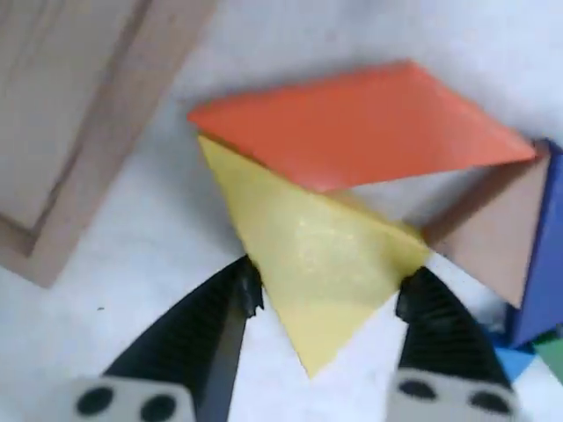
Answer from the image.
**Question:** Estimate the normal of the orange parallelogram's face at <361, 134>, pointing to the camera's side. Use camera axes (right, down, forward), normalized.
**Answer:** (-0.14, 0.60, -0.79)

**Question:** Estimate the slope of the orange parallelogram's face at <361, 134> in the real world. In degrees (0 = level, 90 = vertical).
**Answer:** 2 degrees.

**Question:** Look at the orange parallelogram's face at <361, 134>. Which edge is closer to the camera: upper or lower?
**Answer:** The upper edge.

